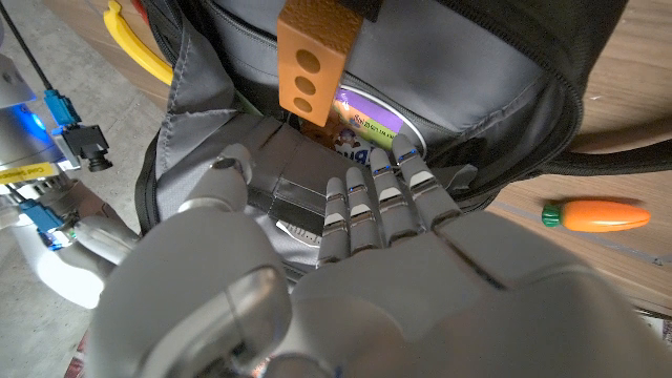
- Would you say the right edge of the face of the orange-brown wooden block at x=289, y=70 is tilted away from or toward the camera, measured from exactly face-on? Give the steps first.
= Normal (right, down, forward): (-0.35, 0.89, -0.30)
Result: toward the camera
